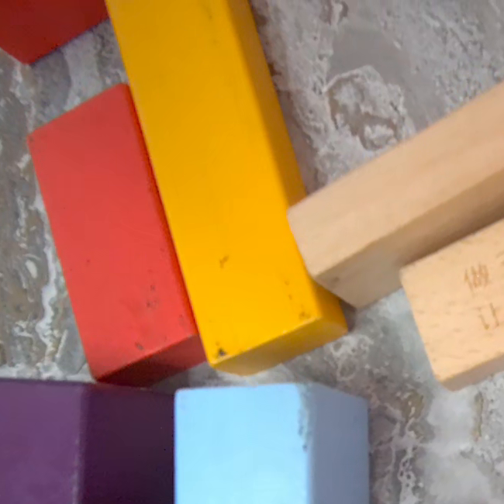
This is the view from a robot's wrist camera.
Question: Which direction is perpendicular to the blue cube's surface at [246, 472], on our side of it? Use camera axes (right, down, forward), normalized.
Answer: (-0.54, -0.30, -0.79)

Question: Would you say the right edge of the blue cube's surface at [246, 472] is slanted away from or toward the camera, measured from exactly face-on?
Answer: Toward.

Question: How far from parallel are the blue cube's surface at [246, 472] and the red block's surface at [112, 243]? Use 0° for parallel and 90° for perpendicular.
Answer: 0 deg.

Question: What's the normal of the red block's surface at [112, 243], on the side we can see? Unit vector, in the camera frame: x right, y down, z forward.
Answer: (-0.54, -0.30, -0.79)

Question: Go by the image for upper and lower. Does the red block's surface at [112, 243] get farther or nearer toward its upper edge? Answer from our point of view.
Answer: Farther.

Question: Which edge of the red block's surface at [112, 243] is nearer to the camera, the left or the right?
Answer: Right.

